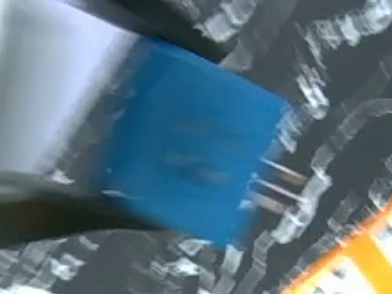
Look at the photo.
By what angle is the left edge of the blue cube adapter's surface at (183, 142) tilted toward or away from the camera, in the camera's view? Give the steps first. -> Normal (right, down, forward): x=-0.02, y=-0.03, z=-1.00
Result: away from the camera by 2°
